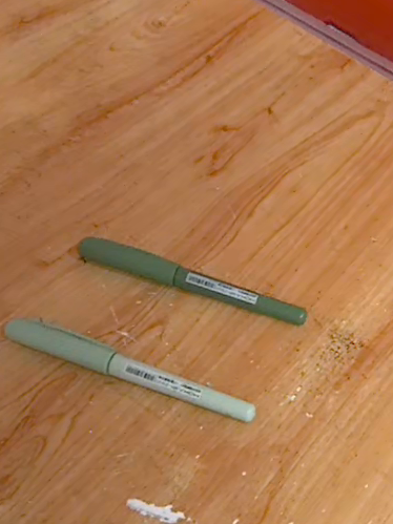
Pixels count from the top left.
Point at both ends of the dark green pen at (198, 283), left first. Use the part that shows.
(80, 243) and (306, 319)
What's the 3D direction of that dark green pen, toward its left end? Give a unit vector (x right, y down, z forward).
(-0.92, -0.29, 0.27)
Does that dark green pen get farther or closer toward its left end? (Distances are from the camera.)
farther
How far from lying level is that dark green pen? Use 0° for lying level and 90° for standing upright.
1 degree
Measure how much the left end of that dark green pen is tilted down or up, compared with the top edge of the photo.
up by 19 degrees
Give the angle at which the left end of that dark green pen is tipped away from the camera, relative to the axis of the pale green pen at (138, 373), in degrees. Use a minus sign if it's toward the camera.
-1
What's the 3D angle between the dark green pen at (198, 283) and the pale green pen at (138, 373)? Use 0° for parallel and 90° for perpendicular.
3 degrees
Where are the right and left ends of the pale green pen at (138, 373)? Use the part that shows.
(254, 416) and (7, 324)
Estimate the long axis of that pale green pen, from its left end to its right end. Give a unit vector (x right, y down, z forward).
(0.90, 0.32, -0.29)
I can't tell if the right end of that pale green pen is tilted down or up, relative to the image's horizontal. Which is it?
down
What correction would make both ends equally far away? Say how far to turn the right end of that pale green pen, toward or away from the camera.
turn it away from the camera by 18 degrees
